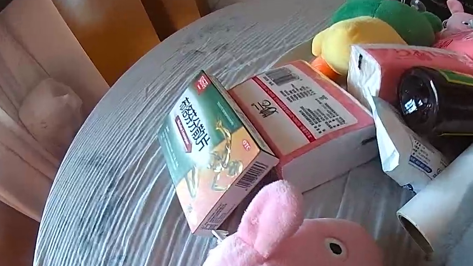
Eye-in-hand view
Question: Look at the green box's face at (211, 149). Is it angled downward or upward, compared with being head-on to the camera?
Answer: Up

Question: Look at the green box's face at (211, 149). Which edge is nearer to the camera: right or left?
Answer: Right

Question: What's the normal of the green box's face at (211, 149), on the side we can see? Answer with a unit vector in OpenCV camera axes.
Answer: [-0.71, -0.34, -0.62]

